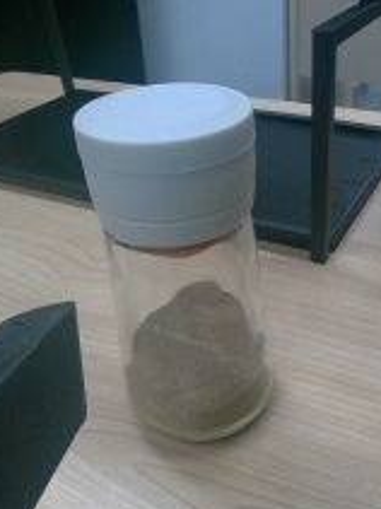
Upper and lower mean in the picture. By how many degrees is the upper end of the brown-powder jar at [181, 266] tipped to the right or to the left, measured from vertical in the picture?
Left by 8°.
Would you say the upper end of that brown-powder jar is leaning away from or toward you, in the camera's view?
Toward.
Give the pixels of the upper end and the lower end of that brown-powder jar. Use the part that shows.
[157, 84] and [205, 440]
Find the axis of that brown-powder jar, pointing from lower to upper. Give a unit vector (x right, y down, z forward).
[-0.10, -0.83, -0.55]
